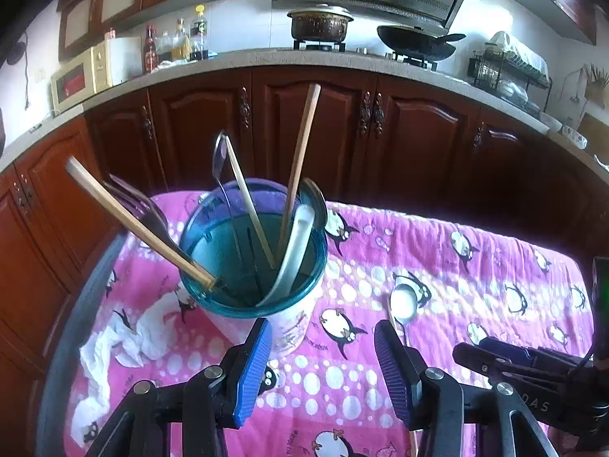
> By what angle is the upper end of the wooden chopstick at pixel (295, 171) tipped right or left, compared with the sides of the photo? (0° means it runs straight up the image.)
Right by 12°.
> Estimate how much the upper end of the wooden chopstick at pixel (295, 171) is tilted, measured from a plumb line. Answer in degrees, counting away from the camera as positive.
22
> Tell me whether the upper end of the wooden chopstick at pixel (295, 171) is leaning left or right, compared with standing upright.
Right.
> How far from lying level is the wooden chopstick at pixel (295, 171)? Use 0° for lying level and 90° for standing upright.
66°.
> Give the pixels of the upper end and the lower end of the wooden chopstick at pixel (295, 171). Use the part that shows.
(316, 83) and (279, 262)
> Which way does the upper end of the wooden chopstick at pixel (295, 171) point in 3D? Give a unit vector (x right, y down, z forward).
(0.19, -0.94, -0.27)
